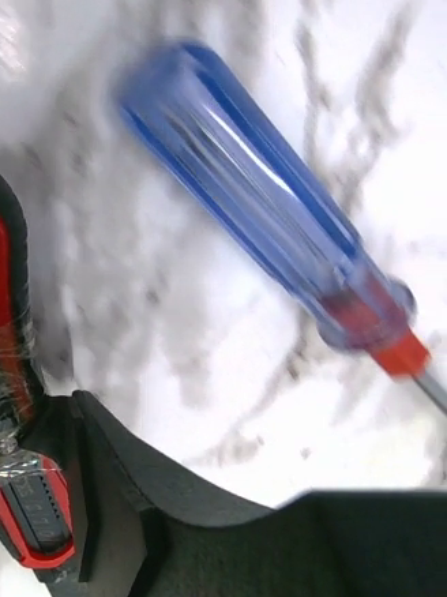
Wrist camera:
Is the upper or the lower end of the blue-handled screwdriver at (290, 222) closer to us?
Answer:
The upper end
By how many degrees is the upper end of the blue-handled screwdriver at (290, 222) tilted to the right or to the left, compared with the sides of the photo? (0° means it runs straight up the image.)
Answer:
39 deg to the left
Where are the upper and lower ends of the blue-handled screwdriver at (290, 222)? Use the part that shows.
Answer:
(150, 51) and (444, 413)
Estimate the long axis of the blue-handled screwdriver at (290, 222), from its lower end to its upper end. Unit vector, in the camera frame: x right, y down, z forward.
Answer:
(-0.54, -0.58, -0.61)
